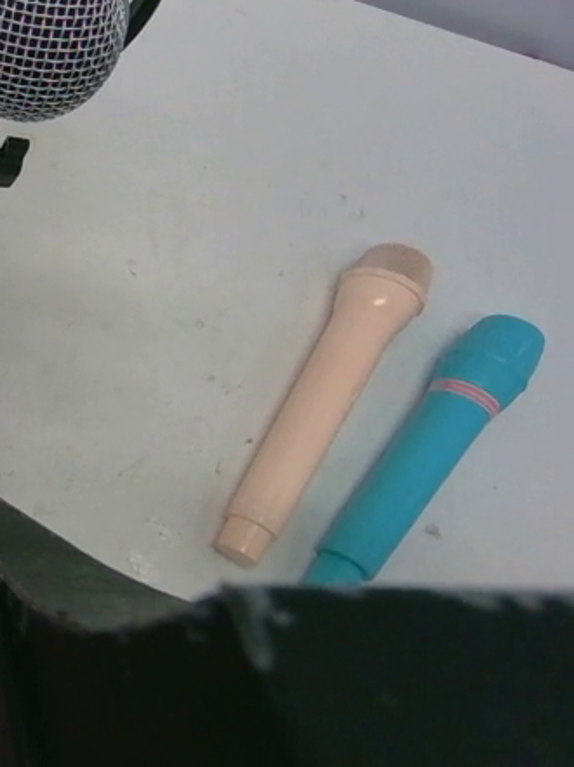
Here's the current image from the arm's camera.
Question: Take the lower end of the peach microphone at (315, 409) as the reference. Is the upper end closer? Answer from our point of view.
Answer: No

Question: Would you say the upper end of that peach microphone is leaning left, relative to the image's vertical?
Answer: No

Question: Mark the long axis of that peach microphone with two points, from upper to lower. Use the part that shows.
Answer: (403, 245) and (233, 561)

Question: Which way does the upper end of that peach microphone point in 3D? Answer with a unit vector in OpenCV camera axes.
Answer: (0.40, -0.82, 0.40)

